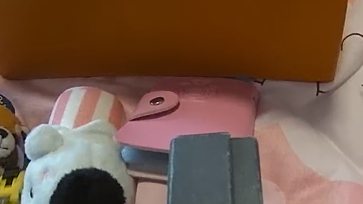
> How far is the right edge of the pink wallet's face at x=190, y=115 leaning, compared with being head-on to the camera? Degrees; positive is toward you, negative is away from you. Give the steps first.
Normal (right, down, forward): [-0.01, -0.86, -0.50]
Result: -1
